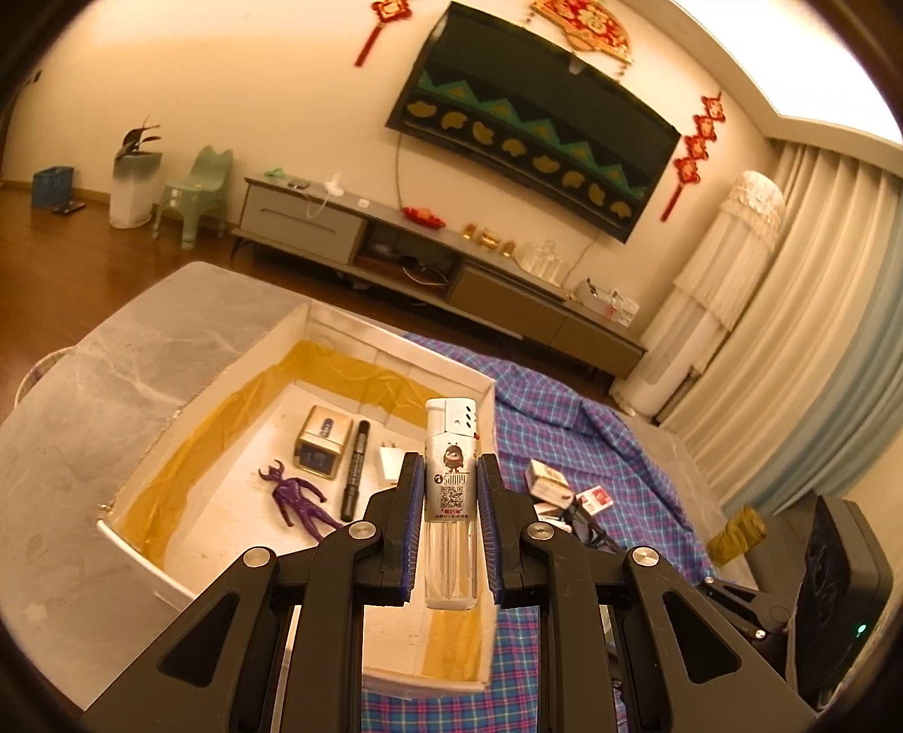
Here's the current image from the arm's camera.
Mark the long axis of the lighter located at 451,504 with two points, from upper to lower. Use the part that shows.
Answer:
449,398 and 452,609
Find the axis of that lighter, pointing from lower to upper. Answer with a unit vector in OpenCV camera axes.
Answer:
[-0.02, -0.93, 0.36]
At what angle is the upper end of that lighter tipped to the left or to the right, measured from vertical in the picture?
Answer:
1 deg left
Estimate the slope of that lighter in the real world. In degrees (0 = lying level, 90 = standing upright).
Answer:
33 deg
